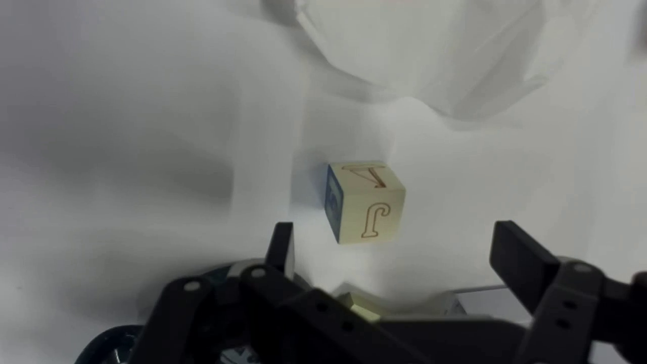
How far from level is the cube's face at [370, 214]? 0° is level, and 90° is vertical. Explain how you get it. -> Normal (right, down, forward): (0.23, 0.46, -0.86)
Up: (0.23, 0.51, -0.83)
Result: 3°
